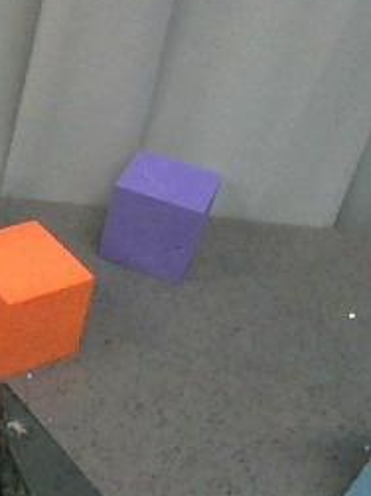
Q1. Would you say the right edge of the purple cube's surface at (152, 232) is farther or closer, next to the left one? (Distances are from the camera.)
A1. closer

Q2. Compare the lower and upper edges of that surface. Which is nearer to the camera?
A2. upper

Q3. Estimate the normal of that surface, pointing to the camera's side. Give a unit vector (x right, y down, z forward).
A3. (-0.26, 0.49, -0.83)

